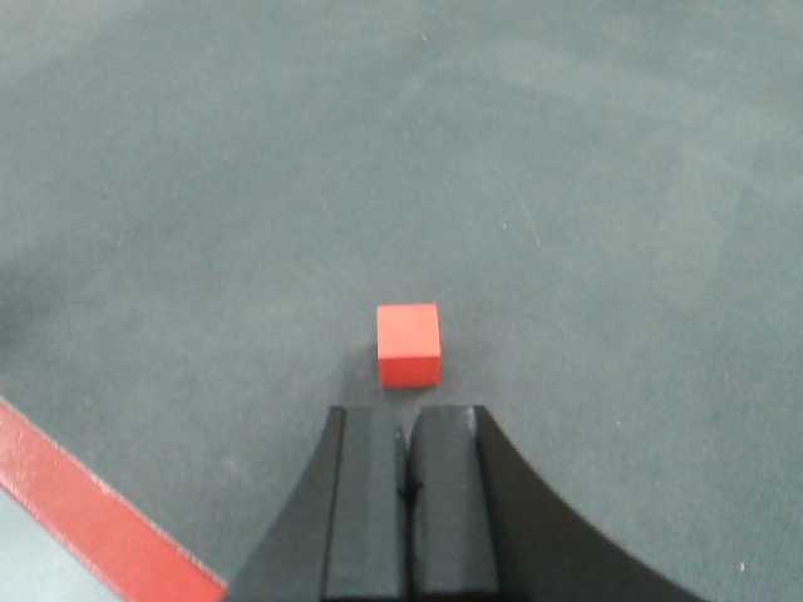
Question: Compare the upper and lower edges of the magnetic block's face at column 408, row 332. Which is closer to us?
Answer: lower

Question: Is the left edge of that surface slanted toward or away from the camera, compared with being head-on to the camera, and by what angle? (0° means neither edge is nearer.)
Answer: away by 1 deg

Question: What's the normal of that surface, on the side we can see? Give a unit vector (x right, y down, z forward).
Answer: [-0.02, -0.58, -0.81]

